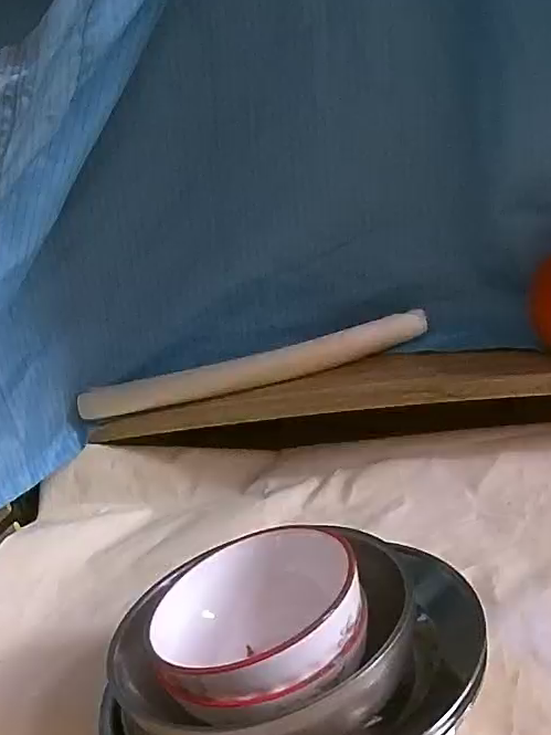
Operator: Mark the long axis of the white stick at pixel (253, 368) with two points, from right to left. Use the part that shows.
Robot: (429, 329) and (80, 417)
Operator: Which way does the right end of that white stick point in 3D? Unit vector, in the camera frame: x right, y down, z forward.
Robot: [0.96, -0.23, -0.14]
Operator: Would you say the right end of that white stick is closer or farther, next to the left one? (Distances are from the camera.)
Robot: closer
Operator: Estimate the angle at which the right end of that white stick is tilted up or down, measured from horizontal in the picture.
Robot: 14° up
